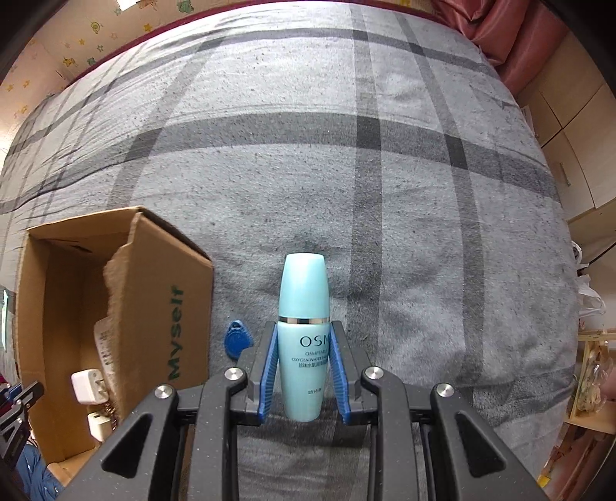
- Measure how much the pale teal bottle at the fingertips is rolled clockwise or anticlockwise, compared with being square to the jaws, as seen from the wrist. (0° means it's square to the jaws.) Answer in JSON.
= {"direction": "clockwise", "degrees": 1}
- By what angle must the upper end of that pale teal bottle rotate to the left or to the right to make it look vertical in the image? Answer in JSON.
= {"turn": "left", "degrees": 1}
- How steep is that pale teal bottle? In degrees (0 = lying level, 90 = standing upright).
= 5 degrees
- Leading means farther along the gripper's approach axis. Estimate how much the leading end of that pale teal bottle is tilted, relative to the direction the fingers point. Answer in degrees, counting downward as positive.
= -69
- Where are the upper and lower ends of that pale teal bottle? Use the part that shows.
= (305, 253) and (302, 421)
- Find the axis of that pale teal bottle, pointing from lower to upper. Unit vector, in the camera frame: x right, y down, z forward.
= (0.01, -0.98, 0.17)
